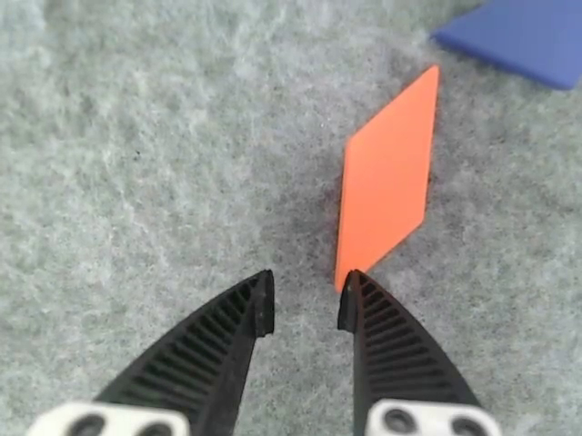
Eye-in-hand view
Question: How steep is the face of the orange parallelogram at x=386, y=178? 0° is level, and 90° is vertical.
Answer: 2°.

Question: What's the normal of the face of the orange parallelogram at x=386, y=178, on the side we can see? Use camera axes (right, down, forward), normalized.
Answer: [0.02, 0.15, -0.99]

